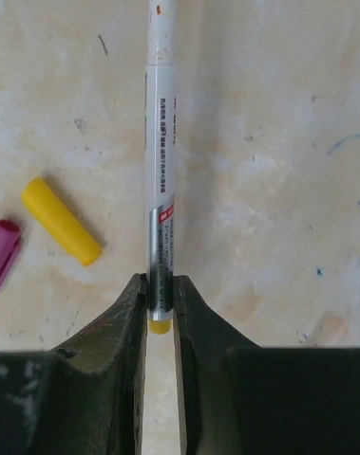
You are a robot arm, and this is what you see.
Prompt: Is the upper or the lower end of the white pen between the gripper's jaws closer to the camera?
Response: upper

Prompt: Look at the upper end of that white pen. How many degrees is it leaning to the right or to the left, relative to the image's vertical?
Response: 0 deg

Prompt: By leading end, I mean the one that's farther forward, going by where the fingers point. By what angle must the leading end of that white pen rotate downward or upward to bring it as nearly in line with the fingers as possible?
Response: turn it down by 60 deg

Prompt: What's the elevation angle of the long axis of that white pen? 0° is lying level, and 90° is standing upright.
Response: 1 deg

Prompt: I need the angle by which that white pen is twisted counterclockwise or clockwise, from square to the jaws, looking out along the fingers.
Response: 0 deg

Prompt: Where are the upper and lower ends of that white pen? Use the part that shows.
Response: x=162, y=0 and x=159, y=333

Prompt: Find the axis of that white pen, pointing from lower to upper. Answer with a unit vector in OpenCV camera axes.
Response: (0.03, -0.94, -0.34)

